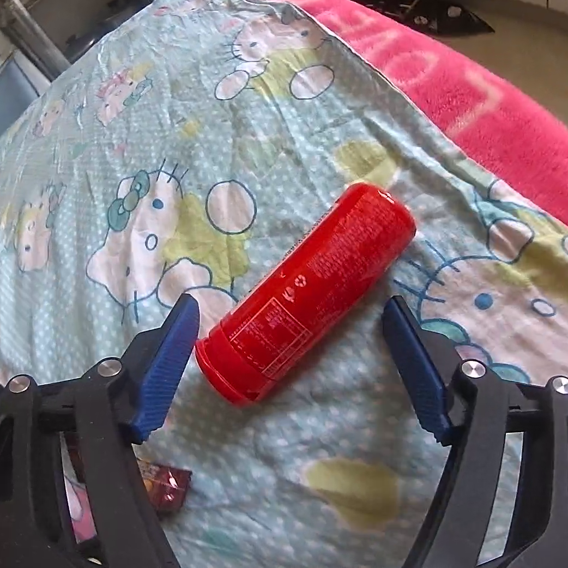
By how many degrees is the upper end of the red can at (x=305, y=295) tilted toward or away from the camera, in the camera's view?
2 degrees away from the camera
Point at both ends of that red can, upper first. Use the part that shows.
(x=390, y=193) and (x=216, y=391)
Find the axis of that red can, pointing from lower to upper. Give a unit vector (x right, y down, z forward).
(0.66, -0.75, 0.01)
